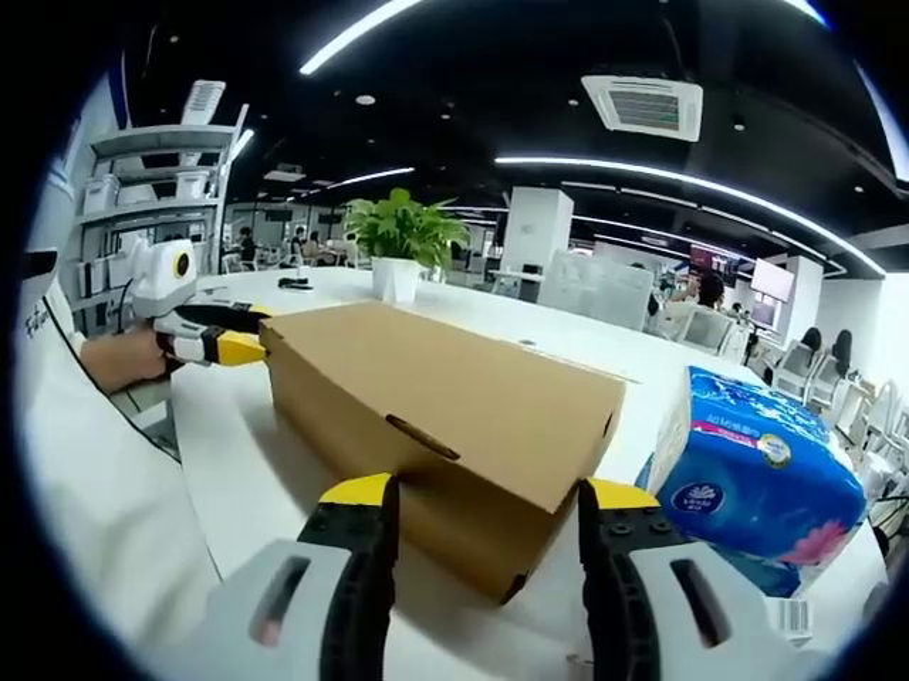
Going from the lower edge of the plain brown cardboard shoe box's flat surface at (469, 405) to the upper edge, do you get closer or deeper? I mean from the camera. deeper
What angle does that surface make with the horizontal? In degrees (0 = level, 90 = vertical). 2 degrees
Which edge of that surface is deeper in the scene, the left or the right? the right edge
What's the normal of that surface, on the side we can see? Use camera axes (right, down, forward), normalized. x=0.09, y=-0.94, z=-0.32
